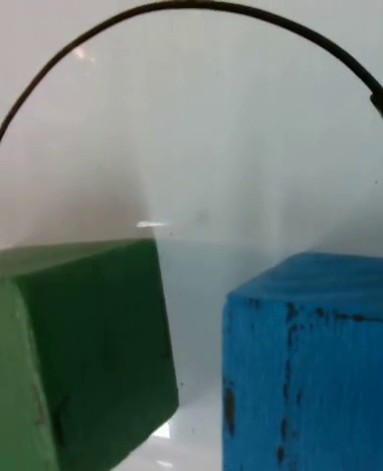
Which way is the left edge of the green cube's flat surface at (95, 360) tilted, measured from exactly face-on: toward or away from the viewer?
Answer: Toward
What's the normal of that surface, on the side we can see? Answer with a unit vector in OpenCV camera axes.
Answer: [0.88, -0.11, -0.47]
